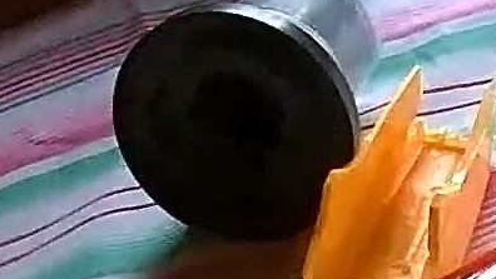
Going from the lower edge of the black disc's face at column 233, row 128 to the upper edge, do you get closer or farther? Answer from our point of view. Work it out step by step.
Normal (right, down, forward): x=-0.37, y=0.39, z=-0.84
Result: closer
